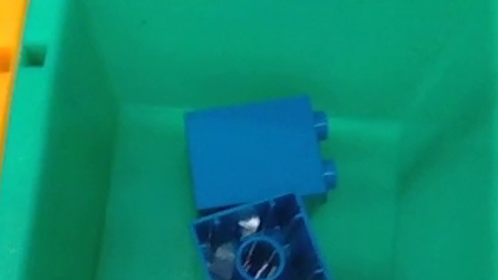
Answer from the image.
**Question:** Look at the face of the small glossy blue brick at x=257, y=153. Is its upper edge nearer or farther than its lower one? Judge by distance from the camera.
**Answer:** Farther

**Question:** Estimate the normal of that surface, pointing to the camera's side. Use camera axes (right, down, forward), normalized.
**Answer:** x=0.01, y=-0.38, z=-0.92

